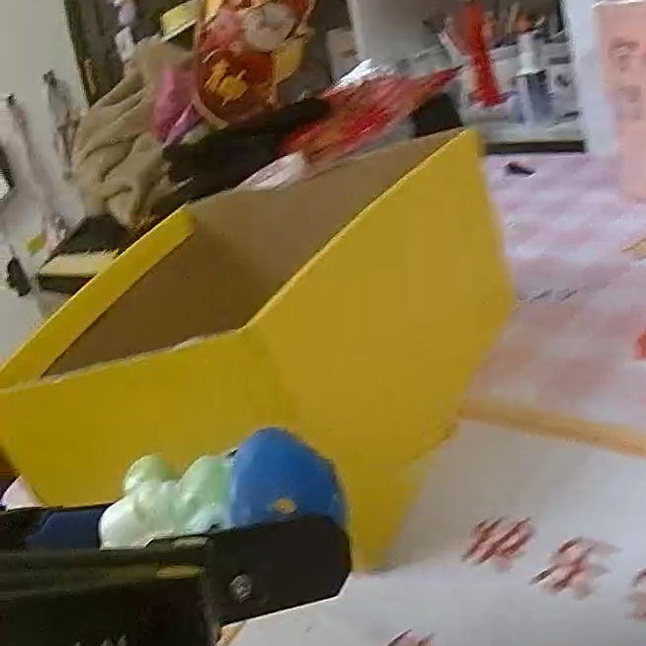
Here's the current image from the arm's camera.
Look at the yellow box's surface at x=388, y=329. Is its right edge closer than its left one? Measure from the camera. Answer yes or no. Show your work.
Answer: Normal (right, down, forward): (0.79, -0.09, -0.61)
Result: no
